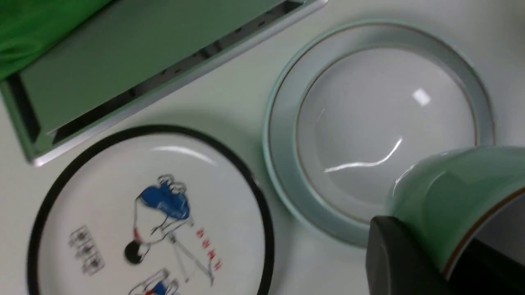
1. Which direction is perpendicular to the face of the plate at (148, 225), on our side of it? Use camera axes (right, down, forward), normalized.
[-0.02, -0.13, -0.99]
